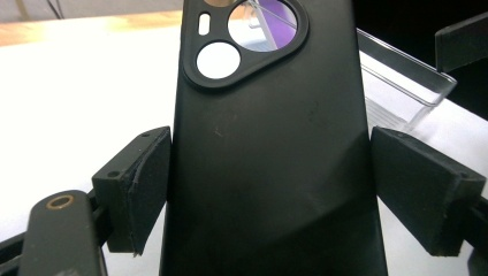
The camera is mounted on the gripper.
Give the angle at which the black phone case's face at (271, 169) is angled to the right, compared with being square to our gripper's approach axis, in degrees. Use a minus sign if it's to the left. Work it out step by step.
Normal (right, down, forward): (-0.05, -0.22, -0.98)
Fingers: (0.00, -0.30, 0.95)
Result: -3
